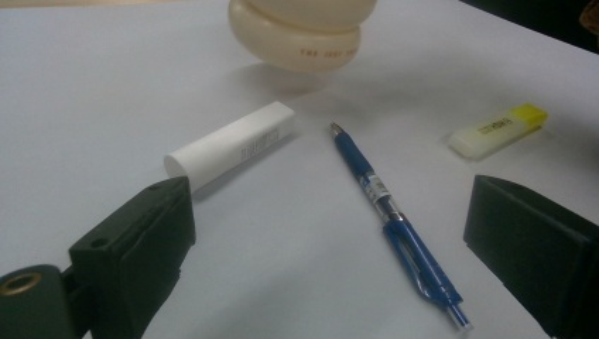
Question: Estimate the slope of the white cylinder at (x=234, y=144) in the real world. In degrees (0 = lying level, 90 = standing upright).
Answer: 4°

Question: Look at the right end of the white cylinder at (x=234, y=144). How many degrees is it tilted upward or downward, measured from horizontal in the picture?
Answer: 28° up

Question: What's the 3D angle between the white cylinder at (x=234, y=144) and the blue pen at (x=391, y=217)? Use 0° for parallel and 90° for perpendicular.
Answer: 58°

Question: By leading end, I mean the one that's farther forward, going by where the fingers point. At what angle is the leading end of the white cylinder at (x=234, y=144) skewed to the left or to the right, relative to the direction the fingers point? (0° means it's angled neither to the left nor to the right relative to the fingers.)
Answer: 39° right

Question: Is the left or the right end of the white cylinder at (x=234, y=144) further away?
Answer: Right

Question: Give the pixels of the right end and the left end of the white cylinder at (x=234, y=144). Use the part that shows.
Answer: (x=294, y=112) and (x=170, y=178)

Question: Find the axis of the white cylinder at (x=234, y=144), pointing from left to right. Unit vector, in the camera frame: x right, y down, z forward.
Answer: x=0.61, y=-0.45, z=0.65

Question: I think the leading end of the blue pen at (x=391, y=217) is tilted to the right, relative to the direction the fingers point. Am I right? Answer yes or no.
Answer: No

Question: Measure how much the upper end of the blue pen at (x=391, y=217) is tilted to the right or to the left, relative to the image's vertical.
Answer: 32° left

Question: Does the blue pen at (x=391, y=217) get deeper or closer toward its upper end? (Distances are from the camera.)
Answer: Deeper

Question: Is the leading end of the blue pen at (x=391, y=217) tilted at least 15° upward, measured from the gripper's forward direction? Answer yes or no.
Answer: Yes

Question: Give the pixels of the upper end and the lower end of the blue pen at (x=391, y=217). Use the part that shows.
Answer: (x=333, y=123) and (x=461, y=331)

